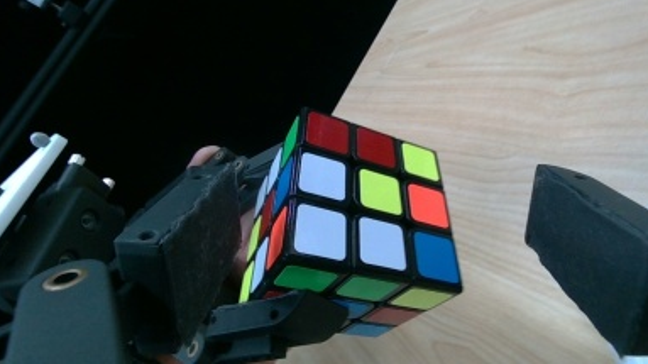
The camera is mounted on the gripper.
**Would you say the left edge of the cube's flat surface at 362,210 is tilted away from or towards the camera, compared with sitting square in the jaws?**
towards

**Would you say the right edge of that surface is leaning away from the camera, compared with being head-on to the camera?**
yes

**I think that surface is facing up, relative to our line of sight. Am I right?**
yes

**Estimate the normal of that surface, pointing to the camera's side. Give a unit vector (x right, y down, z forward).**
[0.32, -0.55, -0.77]

